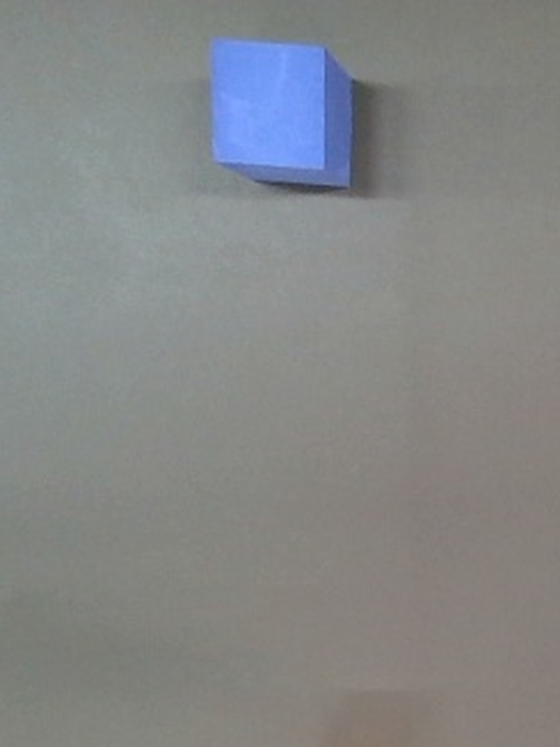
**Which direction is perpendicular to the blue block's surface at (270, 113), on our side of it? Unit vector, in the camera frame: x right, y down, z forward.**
x=-0.29, y=0.05, z=-0.96

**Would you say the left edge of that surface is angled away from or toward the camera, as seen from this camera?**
Away

